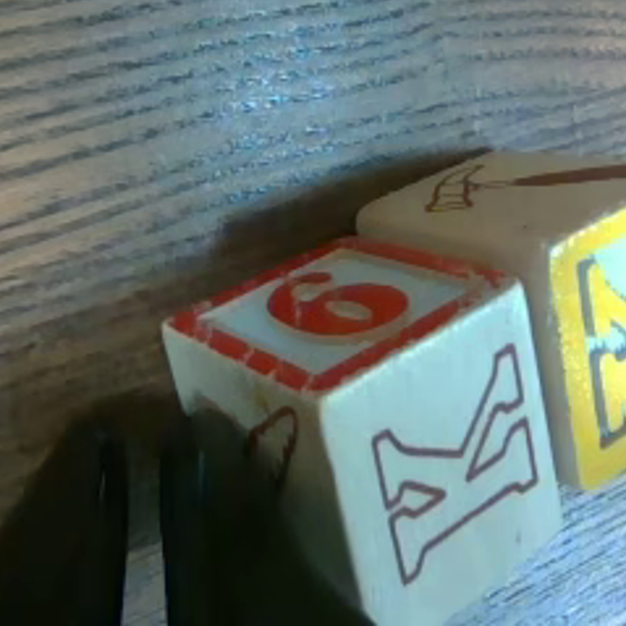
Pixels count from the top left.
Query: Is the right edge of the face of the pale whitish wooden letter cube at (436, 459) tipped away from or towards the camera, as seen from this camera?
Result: Away.
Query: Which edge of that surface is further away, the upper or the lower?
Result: The lower edge.
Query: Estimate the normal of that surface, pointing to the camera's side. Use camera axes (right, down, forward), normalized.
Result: (0.60, 0.18, -0.78)
